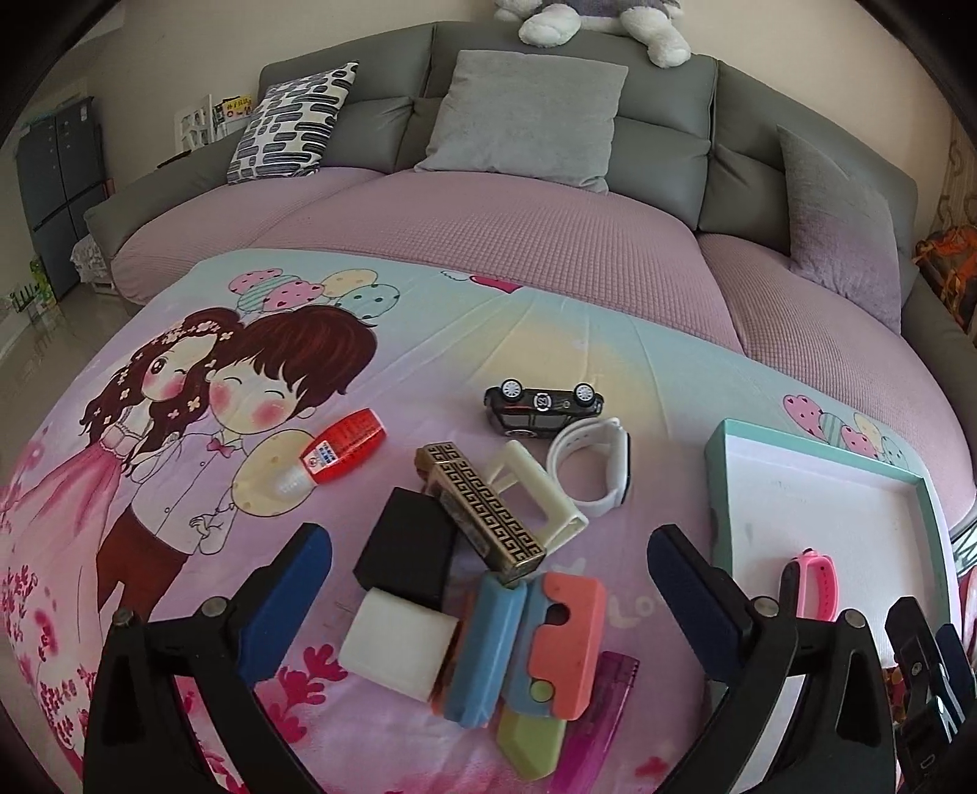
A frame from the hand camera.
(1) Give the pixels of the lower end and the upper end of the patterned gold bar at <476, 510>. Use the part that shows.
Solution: <528, 575> and <425, 443>
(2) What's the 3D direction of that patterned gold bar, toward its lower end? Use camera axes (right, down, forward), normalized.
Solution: [0.56, 0.53, -0.64]
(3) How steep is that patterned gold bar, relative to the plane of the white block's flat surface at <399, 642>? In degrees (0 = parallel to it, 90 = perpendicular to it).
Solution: 9 degrees
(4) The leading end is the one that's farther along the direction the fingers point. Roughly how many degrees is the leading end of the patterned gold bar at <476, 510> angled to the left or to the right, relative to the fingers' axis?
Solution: 36 degrees left
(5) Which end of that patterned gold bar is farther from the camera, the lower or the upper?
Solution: upper
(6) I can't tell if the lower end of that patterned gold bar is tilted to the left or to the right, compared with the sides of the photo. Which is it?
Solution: right
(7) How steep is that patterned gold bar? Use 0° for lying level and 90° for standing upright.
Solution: 8 degrees
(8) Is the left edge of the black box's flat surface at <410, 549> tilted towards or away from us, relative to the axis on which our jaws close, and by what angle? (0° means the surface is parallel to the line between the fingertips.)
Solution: 5 degrees towards
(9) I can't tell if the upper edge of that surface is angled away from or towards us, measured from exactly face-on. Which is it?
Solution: away
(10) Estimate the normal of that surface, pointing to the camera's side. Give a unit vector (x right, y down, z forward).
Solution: [0.11, -0.75, -0.65]
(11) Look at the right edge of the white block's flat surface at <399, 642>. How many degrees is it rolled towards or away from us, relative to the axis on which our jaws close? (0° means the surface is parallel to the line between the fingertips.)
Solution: 4 degrees away
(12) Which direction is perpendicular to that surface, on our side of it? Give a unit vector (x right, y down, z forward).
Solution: [0.08, -0.68, -0.72]
